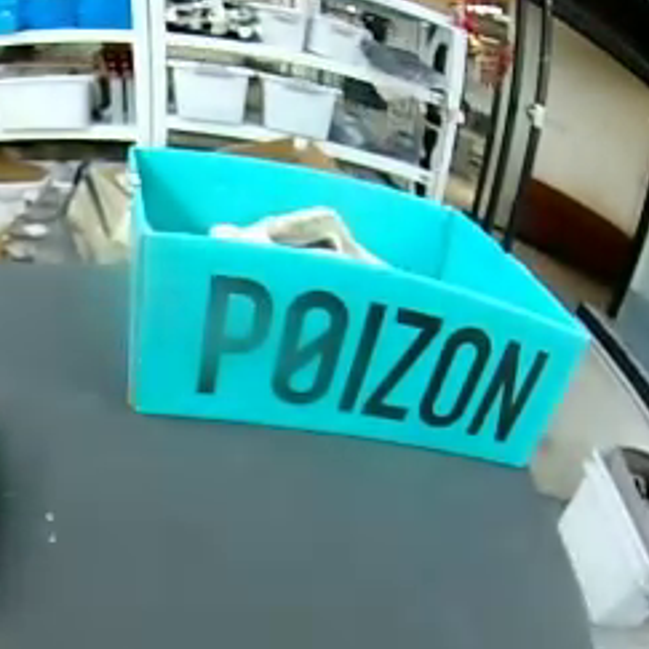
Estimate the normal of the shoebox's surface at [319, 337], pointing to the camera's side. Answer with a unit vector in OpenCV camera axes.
[0.23, 0.48, -0.85]
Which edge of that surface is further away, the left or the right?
the right edge
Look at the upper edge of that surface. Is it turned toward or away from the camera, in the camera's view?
toward the camera
